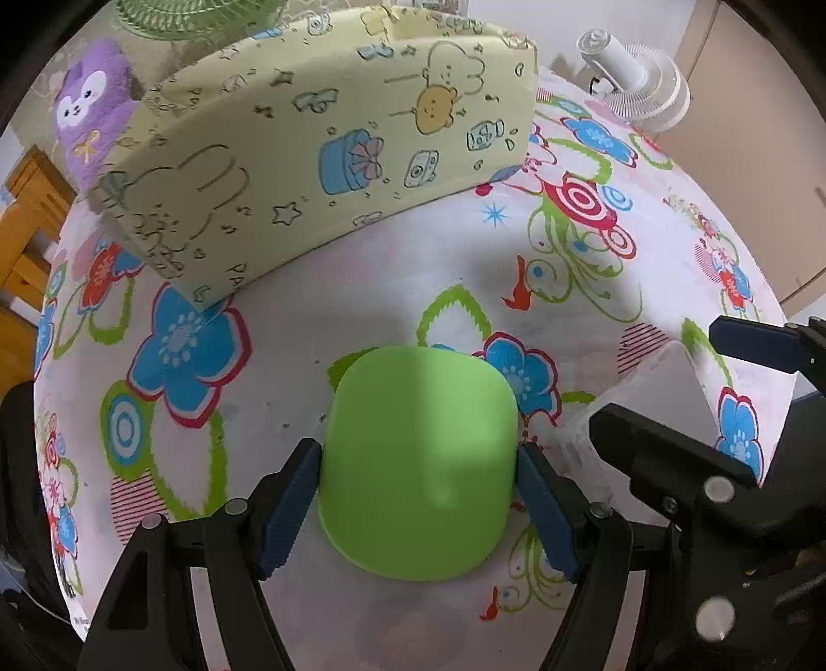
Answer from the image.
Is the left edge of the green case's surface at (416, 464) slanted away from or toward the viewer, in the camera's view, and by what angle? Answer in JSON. {"direction": "toward", "degrees": 1}
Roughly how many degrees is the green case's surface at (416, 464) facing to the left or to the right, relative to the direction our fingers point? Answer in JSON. {"direction": "none", "degrees": 0}
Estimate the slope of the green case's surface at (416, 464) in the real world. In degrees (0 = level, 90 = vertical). 2°.
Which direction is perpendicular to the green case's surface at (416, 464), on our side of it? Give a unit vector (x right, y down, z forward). x=0.01, y=-0.43, z=-0.90
